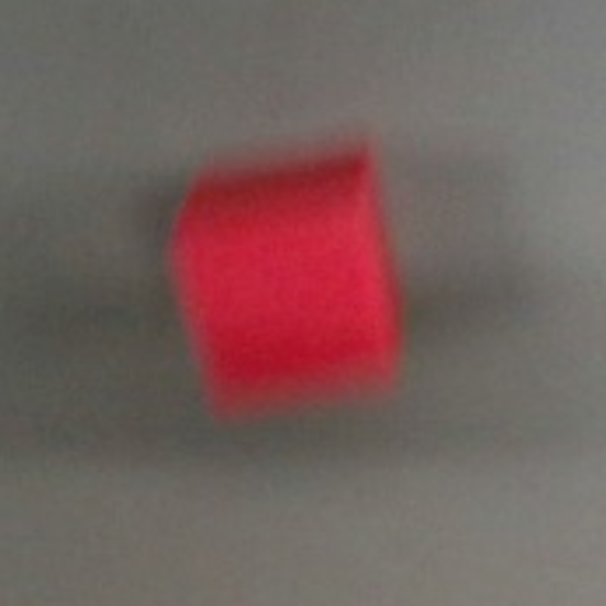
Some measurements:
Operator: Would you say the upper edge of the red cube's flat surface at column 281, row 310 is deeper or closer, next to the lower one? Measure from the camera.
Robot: closer
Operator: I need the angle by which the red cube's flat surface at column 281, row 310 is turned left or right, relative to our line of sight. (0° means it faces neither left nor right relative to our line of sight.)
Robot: 6 deg left
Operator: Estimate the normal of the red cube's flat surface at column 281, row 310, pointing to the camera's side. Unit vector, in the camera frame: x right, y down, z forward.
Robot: x=-0.08, y=0.42, z=-0.90
